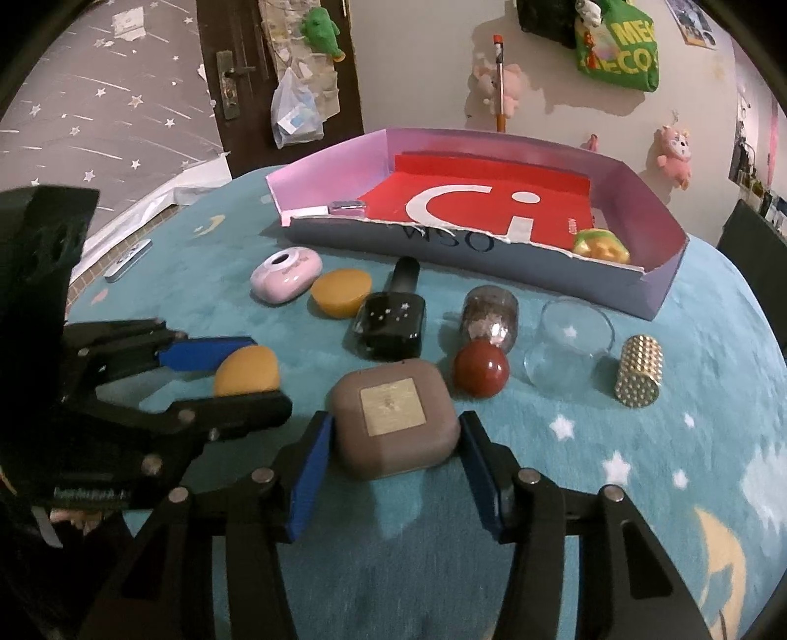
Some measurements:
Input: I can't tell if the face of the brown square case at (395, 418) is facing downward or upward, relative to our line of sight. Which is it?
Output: Up
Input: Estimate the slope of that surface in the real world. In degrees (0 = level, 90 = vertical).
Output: 0°
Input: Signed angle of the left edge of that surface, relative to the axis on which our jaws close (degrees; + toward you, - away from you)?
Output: -6
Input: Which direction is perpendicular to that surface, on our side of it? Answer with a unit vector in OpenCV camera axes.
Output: x=-0.10, y=-0.72, z=-0.69
